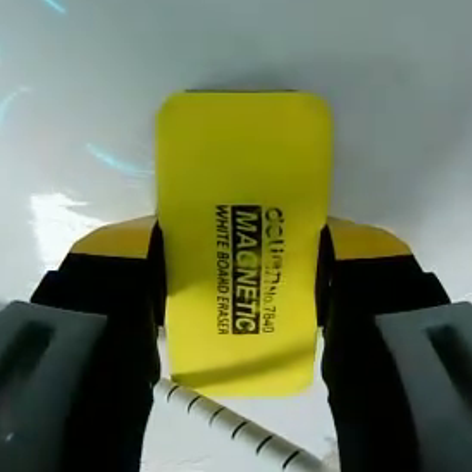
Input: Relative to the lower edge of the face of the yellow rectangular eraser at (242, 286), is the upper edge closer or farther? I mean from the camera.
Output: closer
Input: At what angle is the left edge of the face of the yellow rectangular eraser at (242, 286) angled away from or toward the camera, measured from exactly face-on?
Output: away by 2°
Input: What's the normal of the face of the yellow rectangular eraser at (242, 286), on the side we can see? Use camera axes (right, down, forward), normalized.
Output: (-0.04, 0.40, -0.91)
